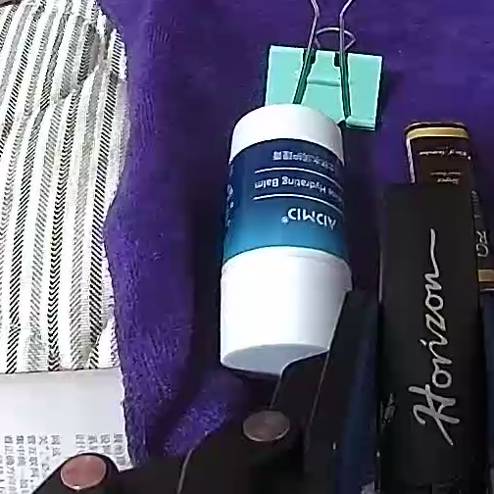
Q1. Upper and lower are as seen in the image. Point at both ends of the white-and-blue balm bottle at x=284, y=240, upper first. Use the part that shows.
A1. x=289, y=101 and x=284, y=380

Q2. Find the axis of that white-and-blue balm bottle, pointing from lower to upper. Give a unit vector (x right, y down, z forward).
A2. (0.05, -0.89, 0.45)

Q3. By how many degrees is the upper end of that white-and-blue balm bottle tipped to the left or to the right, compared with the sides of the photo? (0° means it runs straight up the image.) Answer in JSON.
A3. {"direction": "right", "degrees": 1}

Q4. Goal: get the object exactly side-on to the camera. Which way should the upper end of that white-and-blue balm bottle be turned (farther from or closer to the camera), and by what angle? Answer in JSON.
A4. {"turn": "closer", "degrees": 29}

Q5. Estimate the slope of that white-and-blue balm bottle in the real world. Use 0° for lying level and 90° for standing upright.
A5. 0 deg

